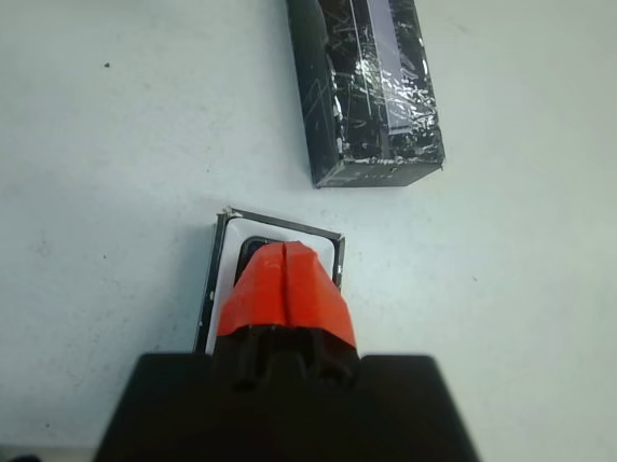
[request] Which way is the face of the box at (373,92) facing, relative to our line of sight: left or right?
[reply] right
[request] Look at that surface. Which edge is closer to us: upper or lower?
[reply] lower
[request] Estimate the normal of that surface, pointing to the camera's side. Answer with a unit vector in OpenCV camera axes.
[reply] (0.40, -0.25, -0.88)
